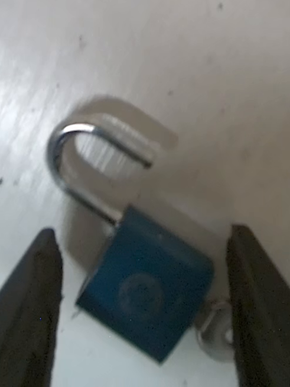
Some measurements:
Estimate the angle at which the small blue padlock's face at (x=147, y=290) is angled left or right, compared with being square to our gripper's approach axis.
5 degrees left
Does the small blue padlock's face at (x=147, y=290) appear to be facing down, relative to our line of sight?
yes
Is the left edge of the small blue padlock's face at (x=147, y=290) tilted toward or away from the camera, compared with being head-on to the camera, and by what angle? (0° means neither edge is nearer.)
5 degrees away from the camera
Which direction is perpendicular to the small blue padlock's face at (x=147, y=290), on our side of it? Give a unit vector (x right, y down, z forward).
(-0.08, 0.39, -0.92)
